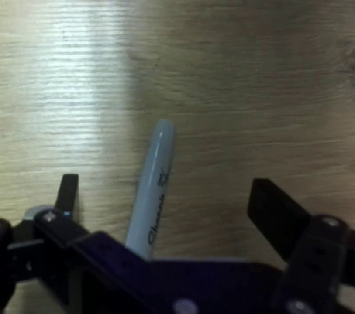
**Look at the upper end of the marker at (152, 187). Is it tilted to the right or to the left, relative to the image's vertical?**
to the right

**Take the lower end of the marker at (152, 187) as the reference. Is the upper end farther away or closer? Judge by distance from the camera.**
farther away

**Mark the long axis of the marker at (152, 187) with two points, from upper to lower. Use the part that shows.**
(166, 119) and (137, 257)

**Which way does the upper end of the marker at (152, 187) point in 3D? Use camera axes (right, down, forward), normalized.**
(0.18, -0.95, 0.27)

